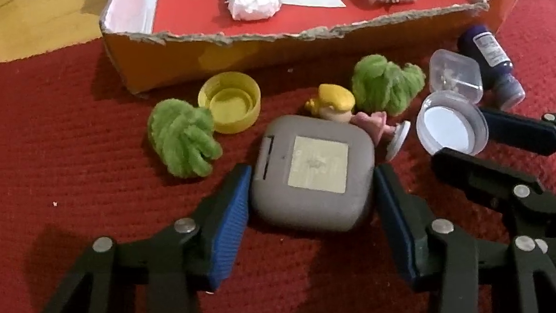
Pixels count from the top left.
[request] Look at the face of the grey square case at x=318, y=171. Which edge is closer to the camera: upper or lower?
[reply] lower
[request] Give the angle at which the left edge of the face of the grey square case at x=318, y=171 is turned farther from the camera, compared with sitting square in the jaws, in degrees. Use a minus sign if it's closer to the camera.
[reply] -3
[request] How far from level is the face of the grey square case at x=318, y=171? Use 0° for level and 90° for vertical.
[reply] 2°
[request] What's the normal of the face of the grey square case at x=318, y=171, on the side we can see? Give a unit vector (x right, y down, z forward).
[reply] (-0.03, -0.45, -0.89)
